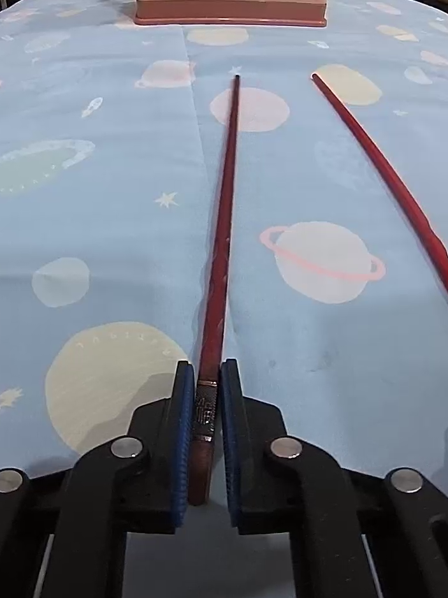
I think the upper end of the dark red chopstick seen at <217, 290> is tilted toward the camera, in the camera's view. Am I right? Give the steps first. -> Ends: upper <236, 75>; lower <195, 505>
Axis, lower to upper (right, down, forward): (0.07, -0.86, 0.50)
Result: No.
